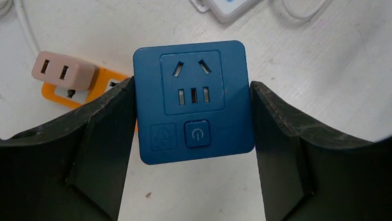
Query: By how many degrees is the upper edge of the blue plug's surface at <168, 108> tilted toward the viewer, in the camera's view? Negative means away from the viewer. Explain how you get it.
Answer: Normal (right, down, forward): (0.05, -0.02, -1.00)
Result: -2
